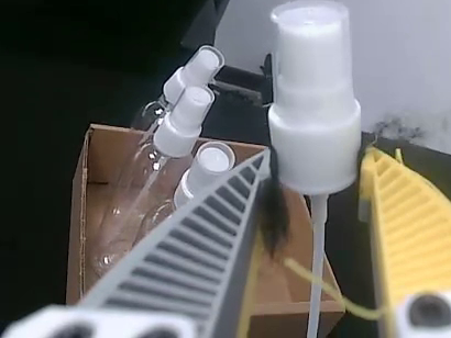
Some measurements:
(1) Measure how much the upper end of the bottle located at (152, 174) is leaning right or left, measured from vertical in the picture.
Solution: right by 31°
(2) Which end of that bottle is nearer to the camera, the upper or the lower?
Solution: the upper end
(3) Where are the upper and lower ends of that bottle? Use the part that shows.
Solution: (204, 87) and (92, 273)
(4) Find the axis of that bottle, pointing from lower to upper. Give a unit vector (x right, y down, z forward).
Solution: [0.42, -0.63, -0.65]
